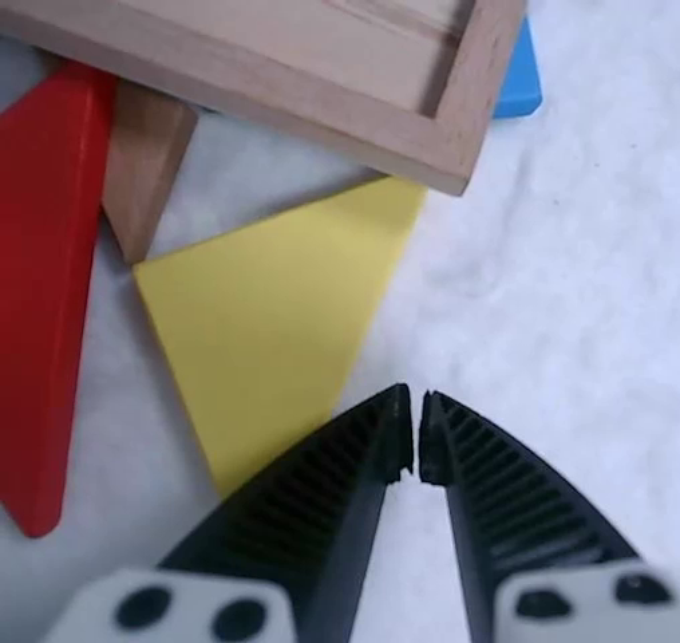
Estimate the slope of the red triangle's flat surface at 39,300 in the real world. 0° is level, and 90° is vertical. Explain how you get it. Normal (right, down, forward): [-0.02, 0.01, -1.00]
Up: [0.00, -0.03, -1.00]
Result: 3 deg.
